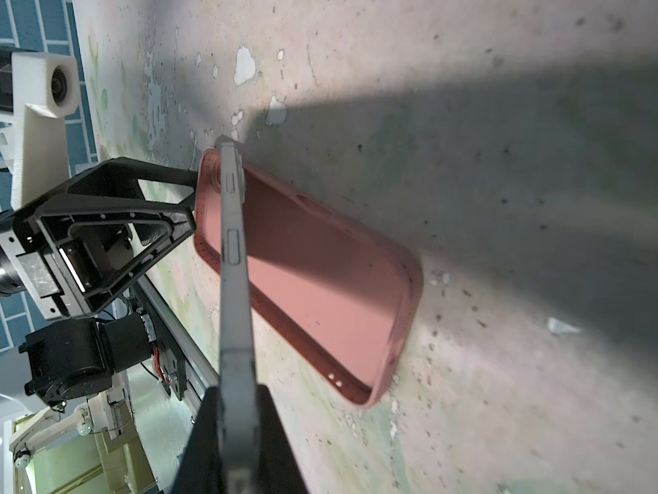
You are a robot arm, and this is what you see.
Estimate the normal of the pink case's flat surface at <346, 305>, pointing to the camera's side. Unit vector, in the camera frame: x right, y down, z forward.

(-0.63, 0.30, -0.71)

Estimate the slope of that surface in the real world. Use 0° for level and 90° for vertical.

3 degrees

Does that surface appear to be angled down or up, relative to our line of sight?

down

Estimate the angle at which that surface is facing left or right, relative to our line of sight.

42 degrees left

